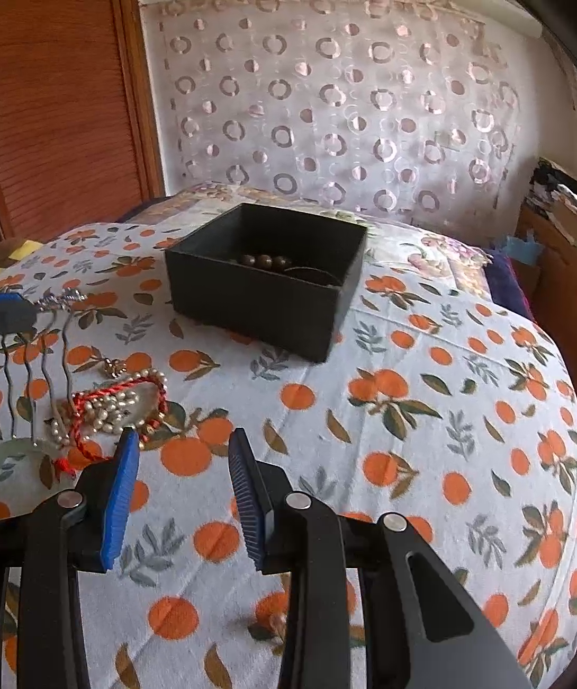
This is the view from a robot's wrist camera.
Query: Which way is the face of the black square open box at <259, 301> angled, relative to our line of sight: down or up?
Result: Down
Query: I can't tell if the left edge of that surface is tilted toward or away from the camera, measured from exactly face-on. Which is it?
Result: Away from the camera
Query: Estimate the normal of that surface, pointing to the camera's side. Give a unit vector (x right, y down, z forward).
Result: (-0.37, 0.59, -0.72)
